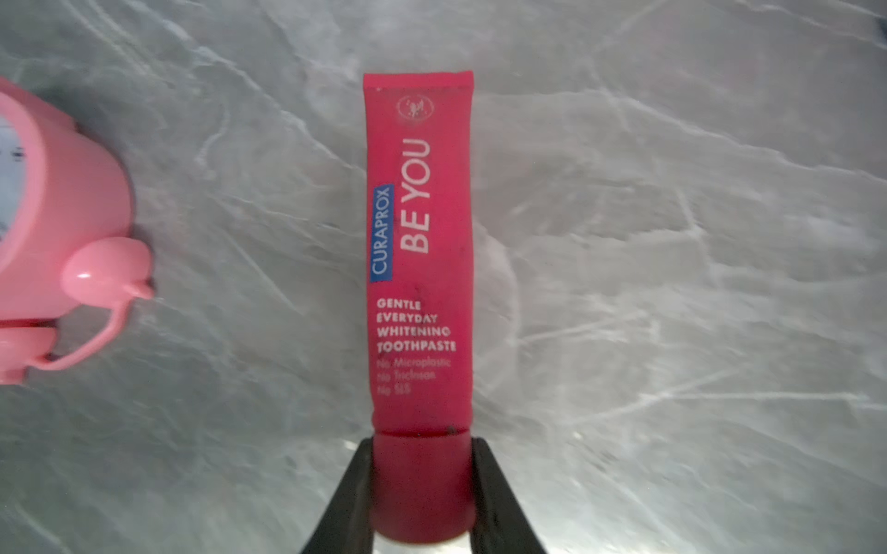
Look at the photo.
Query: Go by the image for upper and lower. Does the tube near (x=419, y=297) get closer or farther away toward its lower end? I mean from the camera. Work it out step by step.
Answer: Ends: lower (x=419, y=543); upper (x=418, y=71)
Axis, upper to lower (right, down, forward): (0.02, 0.98, -0.19)
Result: closer
